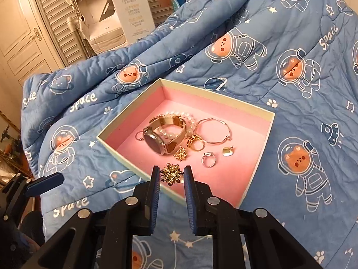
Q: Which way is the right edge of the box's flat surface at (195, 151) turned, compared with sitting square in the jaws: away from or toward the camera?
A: toward
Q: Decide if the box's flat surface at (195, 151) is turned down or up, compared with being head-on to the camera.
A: up
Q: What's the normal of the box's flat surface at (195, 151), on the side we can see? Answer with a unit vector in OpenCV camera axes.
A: (-0.16, -0.58, -0.80)
